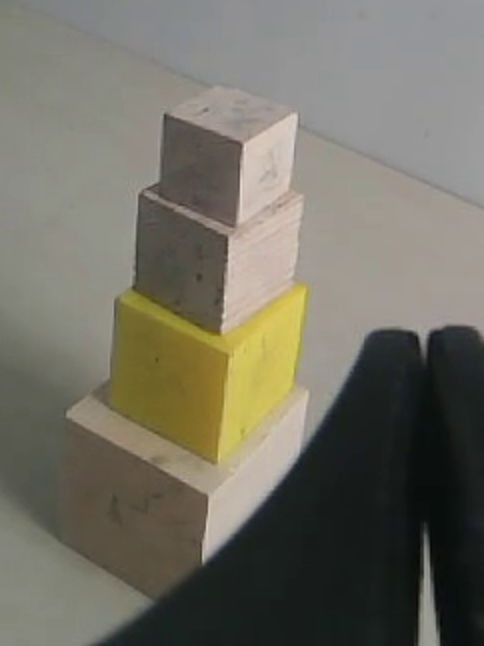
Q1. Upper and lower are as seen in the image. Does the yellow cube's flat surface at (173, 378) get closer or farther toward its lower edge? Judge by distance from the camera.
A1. farther

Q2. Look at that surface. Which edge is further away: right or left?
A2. the left edge

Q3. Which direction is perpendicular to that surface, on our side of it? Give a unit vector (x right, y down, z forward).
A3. (-0.56, 0.46, -0.69)

